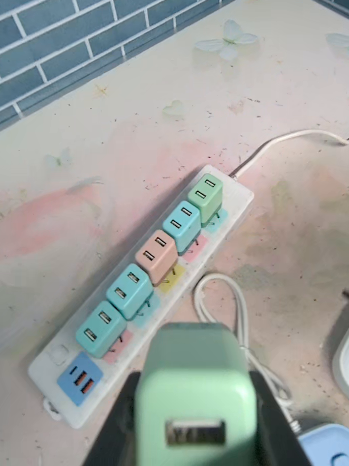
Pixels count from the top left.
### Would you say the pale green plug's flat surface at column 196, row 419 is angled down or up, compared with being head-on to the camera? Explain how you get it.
Normal (right, down, forward): x=-0.06, y=0.11, z=-0.99
Result: down

